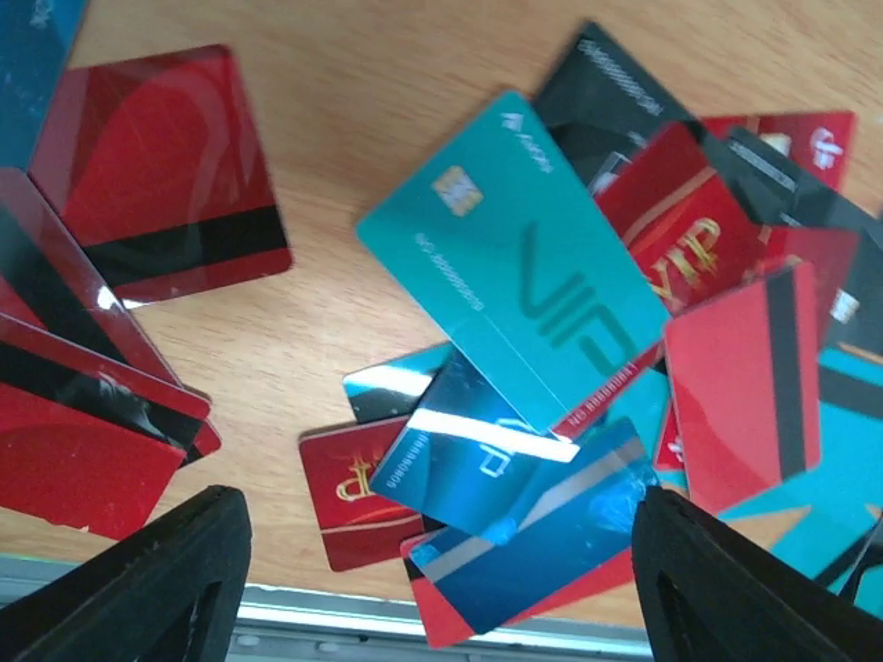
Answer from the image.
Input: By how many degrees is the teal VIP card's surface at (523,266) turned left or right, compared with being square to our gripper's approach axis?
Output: 10 degrees right
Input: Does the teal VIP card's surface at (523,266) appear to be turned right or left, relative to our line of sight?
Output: right
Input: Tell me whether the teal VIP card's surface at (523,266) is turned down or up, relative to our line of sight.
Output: down
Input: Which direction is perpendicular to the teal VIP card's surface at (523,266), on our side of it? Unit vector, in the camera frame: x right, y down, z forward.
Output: (0.17, 0.34, -0.93)
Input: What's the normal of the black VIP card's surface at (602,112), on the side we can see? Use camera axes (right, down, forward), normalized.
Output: (0.20, 0.32, -0.92)
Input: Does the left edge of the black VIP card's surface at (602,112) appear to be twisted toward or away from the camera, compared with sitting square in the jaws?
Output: toward
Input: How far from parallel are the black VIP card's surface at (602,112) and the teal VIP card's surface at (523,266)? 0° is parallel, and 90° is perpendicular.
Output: 2 degrees
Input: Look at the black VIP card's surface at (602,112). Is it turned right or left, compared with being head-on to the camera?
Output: right
